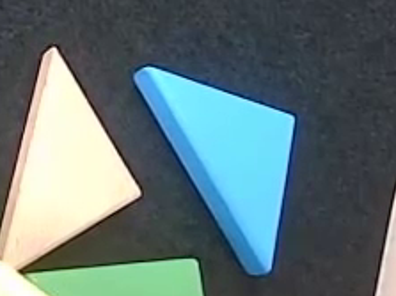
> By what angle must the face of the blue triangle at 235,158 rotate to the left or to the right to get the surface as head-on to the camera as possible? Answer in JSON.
{"turn": "left", "degrees": 27}
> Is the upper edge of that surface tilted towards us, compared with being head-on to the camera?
no
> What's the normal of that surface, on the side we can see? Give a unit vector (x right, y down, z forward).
[0.41, -0.18, -0.90]
